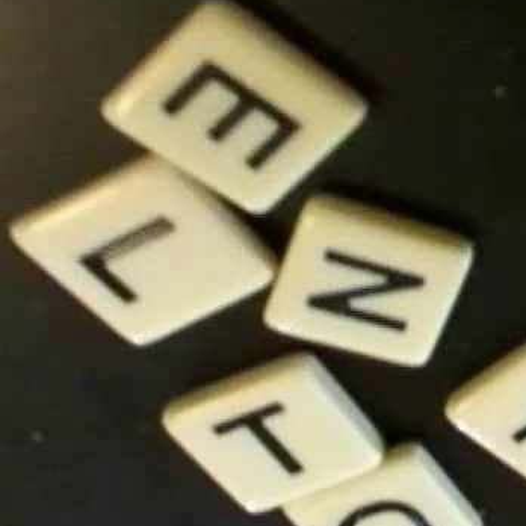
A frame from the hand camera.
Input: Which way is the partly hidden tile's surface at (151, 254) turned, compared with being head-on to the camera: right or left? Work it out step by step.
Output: Normal (right, down, forward): x=-0.26, y=0.48, z=-0.84
Result: Left
